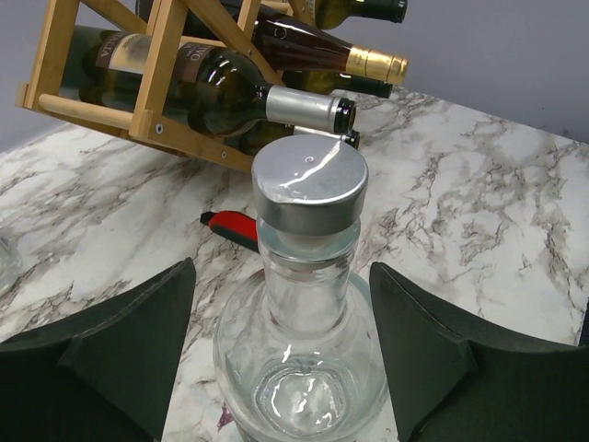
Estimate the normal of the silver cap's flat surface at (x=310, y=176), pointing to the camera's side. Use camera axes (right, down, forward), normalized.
(-0.02, -0.68, -0.74)
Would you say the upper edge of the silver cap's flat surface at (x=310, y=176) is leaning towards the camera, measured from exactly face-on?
No.
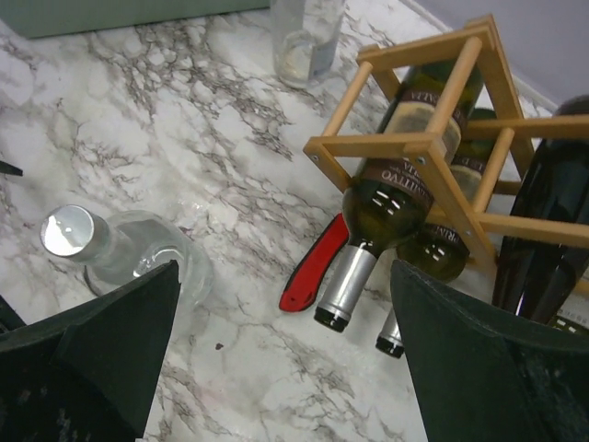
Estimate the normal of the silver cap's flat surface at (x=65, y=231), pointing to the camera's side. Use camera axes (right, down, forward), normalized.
(0.04, -0.26, -0.96)
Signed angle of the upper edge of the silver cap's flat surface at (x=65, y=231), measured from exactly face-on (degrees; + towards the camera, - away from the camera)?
-16
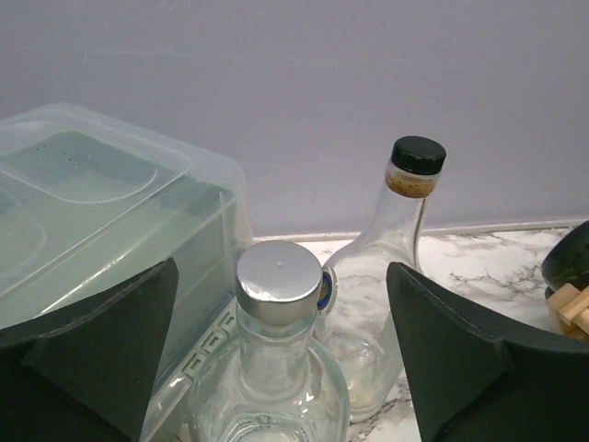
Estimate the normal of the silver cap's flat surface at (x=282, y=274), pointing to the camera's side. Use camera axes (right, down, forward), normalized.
(0.06, -0.77, -0.64)
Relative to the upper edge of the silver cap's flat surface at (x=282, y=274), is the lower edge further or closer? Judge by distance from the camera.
Closer.
